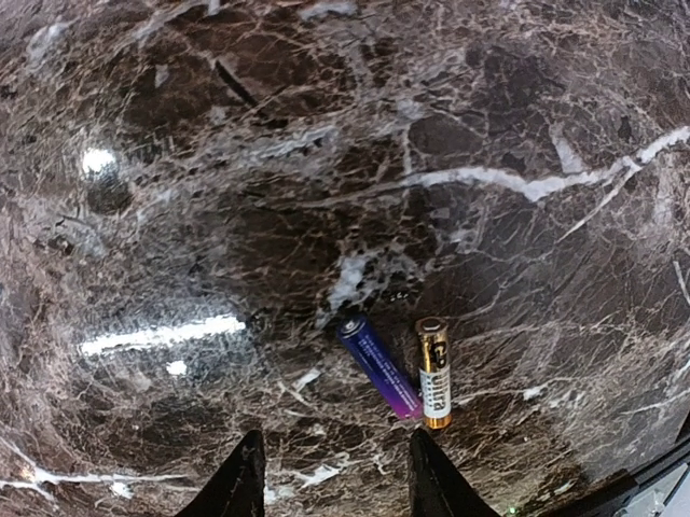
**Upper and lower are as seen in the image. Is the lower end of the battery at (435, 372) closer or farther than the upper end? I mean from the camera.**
Farther.

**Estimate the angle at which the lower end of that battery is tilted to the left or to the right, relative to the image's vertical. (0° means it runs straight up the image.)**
2 deg to the right.

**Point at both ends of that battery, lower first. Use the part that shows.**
(437, 428) and (432, 316)

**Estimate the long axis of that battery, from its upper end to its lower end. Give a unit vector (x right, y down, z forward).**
[0.17, 0.92, 0.35]

